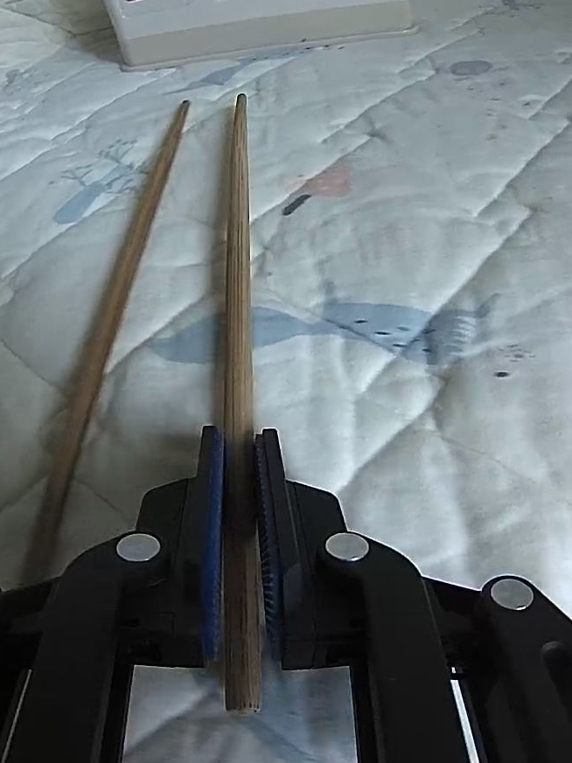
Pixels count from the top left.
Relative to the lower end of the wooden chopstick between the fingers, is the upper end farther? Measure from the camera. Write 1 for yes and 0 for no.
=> 1
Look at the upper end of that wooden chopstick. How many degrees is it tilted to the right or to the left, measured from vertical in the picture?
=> 1° left
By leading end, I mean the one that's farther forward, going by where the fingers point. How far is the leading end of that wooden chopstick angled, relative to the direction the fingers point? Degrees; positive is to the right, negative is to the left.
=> 0
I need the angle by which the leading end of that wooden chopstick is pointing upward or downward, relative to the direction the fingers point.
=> 33° up
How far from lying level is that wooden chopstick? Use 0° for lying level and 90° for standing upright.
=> 0°
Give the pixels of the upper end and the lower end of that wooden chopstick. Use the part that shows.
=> 236,94 and 242,710
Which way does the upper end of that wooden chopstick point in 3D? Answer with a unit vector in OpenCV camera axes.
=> [-0.06, -0.82, 0.56]
